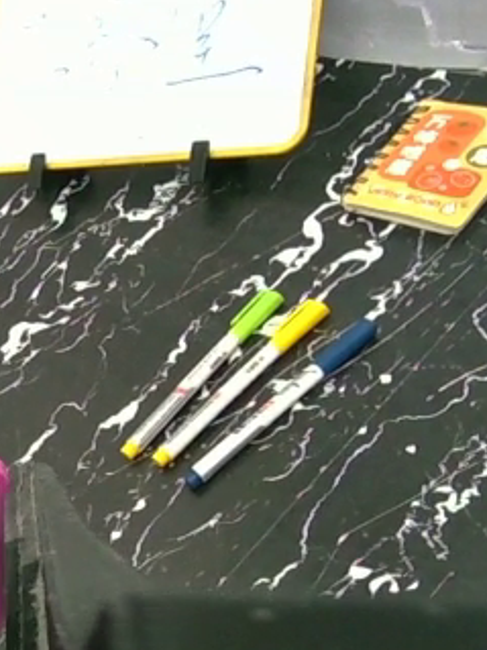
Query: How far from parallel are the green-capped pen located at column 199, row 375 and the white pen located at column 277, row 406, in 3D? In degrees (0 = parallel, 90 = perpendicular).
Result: 8°.
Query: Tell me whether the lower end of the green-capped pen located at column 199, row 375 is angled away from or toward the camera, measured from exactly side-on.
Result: Toward the camera.
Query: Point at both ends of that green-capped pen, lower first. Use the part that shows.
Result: column 125, row 456 and column 276, row 291
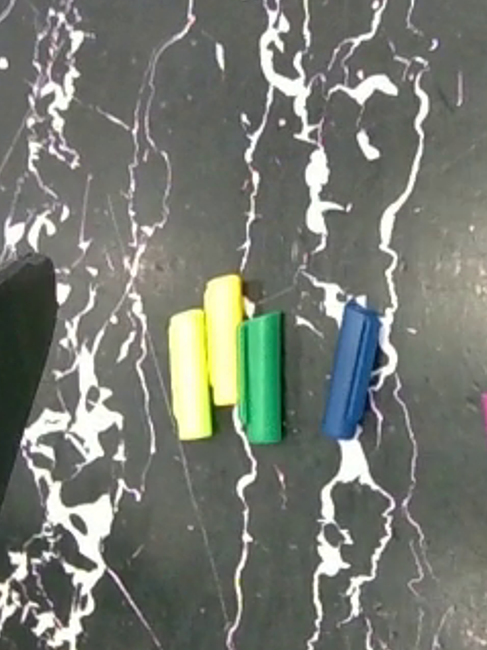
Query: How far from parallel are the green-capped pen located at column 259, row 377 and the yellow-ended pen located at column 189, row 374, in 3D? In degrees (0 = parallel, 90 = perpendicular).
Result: 6°.
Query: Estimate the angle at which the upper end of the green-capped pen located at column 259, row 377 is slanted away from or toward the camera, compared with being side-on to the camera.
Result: Toward the camera by 4°.
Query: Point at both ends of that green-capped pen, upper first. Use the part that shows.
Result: column 258, row 313 and column 260, row 443
